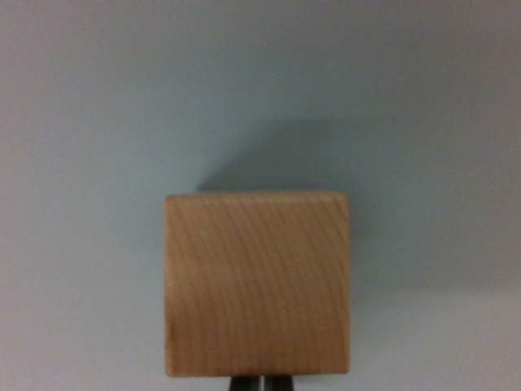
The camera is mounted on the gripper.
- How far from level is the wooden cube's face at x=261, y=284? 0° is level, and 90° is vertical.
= 1 deg
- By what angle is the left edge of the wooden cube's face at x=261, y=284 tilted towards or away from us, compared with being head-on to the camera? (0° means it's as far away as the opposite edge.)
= 0 deg
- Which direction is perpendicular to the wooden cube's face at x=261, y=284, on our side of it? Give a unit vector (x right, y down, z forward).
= x=0.00, y=0.06, z=-1.00
